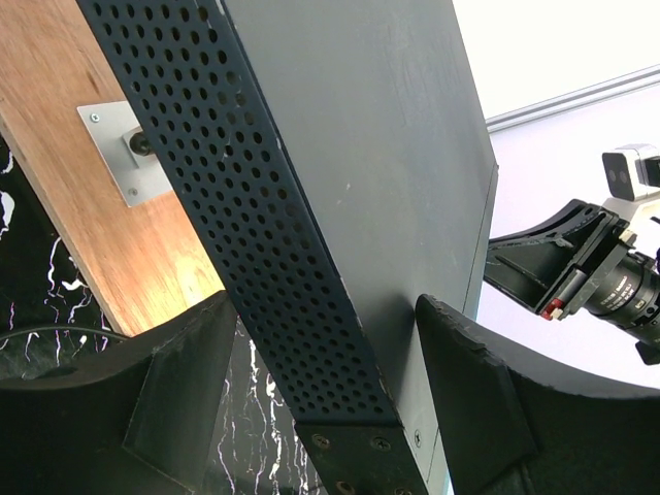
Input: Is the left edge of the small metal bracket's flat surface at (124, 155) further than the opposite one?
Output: No.
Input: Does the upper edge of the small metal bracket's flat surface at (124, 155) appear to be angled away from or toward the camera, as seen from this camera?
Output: Away.
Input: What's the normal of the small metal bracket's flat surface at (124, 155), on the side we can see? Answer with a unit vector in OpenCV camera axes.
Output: x=0.86, y=-0.20, z=-0.47
